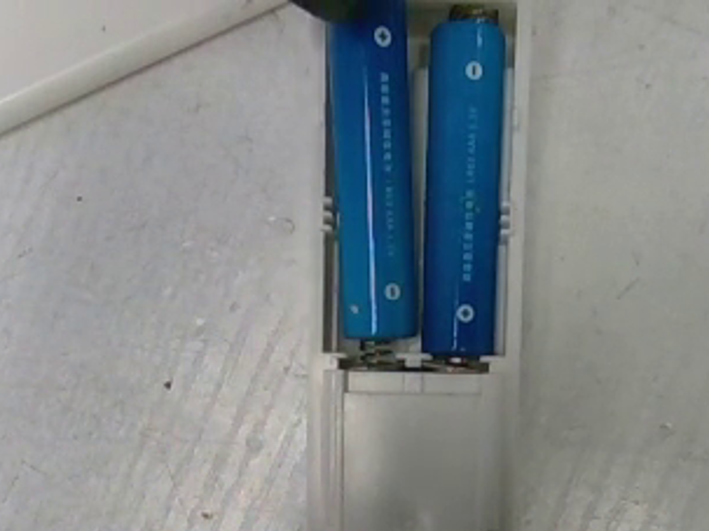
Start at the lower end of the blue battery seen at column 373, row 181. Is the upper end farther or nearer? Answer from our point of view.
Farther.
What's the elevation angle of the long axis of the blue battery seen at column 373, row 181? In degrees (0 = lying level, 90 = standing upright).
2 degrees.
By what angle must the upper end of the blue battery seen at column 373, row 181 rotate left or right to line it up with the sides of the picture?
Turn it right by 4 degrees.
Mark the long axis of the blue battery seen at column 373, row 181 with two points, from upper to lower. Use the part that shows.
column 362, row 1 and column 383, row 340
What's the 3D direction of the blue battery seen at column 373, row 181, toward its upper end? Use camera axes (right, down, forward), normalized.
x=-0.05, y=-0.98, z=0.21
